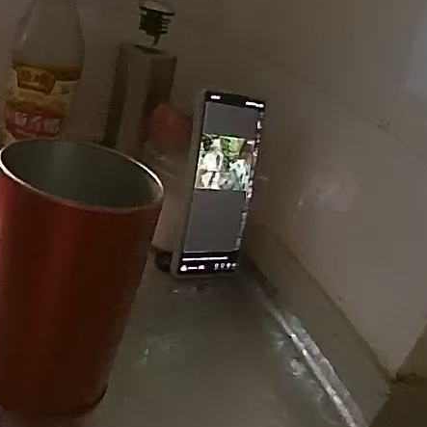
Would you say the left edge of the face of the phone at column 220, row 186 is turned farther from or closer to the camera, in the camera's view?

Closer.

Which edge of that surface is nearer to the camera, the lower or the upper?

Upper.

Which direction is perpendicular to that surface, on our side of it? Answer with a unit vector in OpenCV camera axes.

x=0.62, y=0.32, z=-0.72

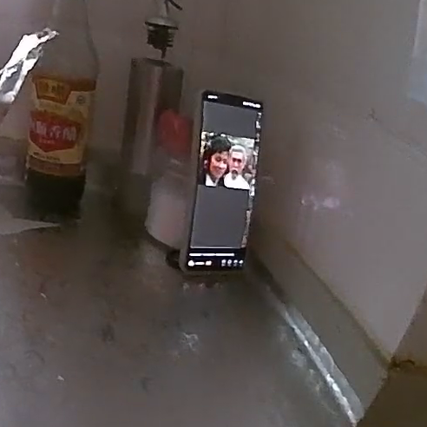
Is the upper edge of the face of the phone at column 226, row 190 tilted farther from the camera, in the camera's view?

No.

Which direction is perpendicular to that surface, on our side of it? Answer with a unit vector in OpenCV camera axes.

x=0.56, y=0.27, z=-0.79

